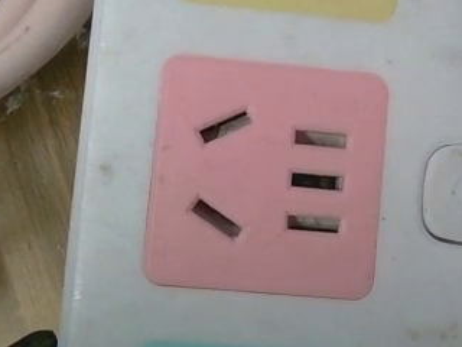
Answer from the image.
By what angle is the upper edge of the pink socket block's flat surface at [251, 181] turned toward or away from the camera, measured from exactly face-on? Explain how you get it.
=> Normal (right, down, forward): (-0.06, -0.04, -1.00)
Result: away from the camera by 2°
